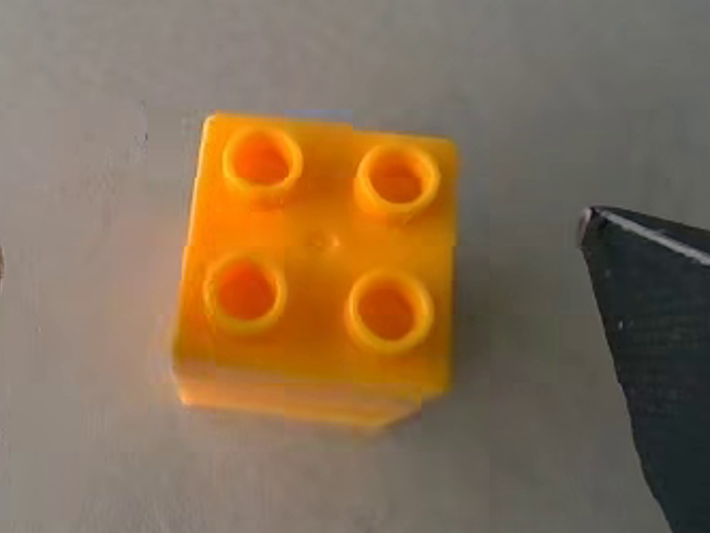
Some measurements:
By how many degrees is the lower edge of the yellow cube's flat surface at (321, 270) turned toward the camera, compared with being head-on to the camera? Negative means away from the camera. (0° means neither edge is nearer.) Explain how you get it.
Normal (right, down, forward): (0.12, -0.34, -0.93)
Result: 19
